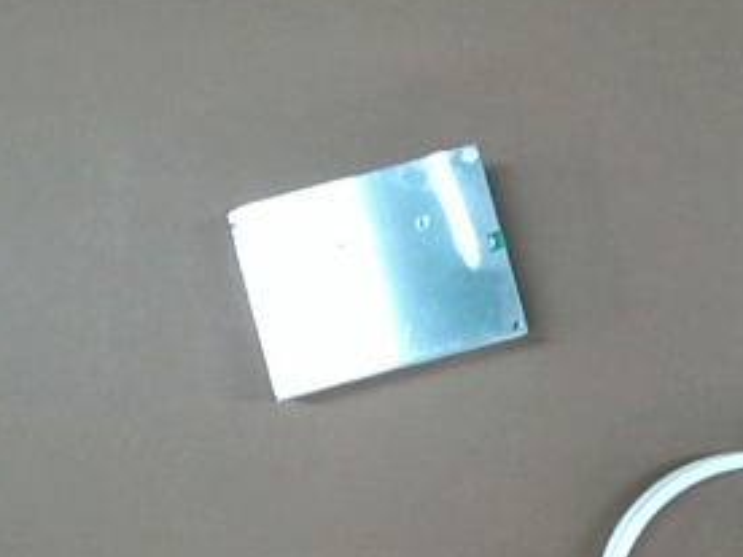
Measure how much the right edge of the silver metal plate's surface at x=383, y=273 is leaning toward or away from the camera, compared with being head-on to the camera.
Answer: toward by 5 degrees
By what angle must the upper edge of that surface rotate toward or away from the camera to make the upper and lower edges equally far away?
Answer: turn it toward the camera by 5 degrees
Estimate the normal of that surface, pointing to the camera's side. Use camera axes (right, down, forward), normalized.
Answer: [-0.09, -0.08, -0.99]
